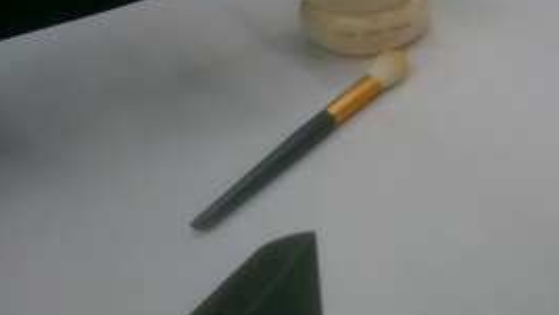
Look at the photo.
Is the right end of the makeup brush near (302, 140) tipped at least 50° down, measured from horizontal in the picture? Nope
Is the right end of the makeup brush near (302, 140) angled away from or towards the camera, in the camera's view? Away
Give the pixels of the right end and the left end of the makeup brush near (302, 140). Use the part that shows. (405, 56) and (195, 230)
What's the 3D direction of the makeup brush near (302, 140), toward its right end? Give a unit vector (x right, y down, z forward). [0.70, -0.60, 0.38]
